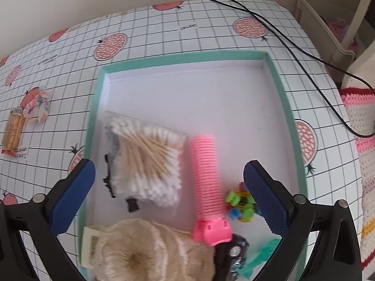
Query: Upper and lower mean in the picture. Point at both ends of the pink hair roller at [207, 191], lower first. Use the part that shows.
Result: [212, 246] and [200, 134]
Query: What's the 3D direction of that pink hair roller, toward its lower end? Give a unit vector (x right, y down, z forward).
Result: [0.11, 0.94, -0.33]
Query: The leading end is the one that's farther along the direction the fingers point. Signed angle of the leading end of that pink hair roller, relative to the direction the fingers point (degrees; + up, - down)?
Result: 45
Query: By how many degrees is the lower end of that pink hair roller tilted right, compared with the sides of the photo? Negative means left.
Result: 6
